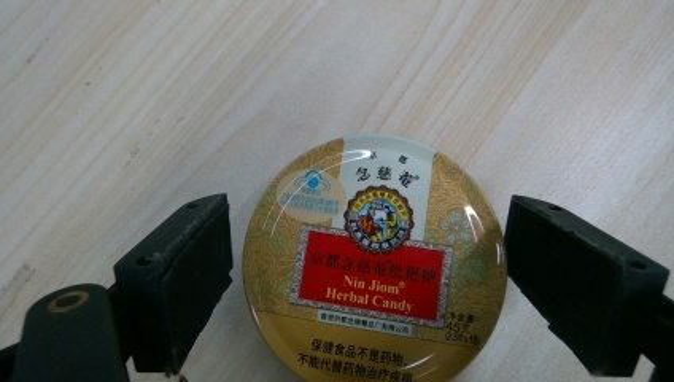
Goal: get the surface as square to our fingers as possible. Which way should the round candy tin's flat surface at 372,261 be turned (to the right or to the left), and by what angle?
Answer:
turn it 3 degrees right
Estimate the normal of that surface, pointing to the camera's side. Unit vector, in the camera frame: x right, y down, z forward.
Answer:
[-0.05, -0.13, -0.99]
